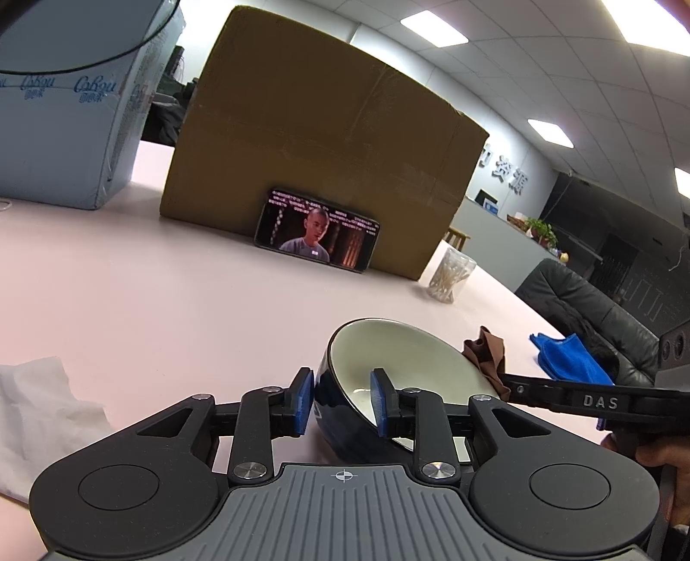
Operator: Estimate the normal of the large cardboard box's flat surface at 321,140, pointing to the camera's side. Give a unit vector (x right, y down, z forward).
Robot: x=0.29, y=0.46, z=-0.84
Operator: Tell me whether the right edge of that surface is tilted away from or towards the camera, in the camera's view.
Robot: Away from the camera.
